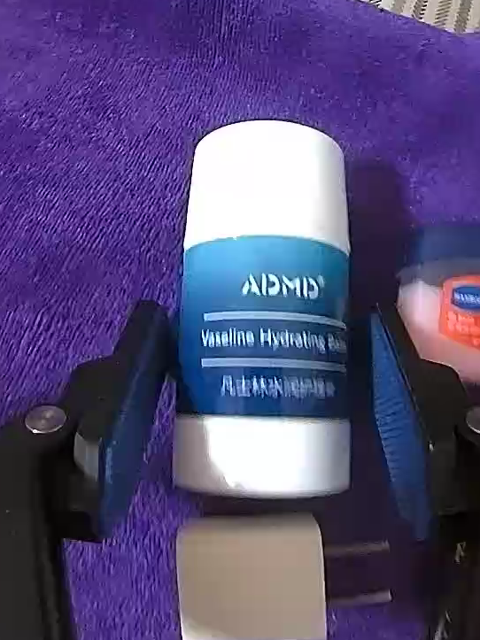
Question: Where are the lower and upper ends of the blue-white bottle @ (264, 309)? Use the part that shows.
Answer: (261, 496) and (267, 121)

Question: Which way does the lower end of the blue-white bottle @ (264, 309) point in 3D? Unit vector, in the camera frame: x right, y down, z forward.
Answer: [-0.03, 0.99, -0.16]

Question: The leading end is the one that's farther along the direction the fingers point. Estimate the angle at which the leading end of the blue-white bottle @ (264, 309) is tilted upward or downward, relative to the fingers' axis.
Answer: 51 degrees up

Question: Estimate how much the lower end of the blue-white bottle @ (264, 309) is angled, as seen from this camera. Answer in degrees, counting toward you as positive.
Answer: 12

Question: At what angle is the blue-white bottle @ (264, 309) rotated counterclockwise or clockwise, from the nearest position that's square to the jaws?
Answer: 1 degree CW

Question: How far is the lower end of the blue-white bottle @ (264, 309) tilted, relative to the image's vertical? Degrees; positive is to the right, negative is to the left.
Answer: -1

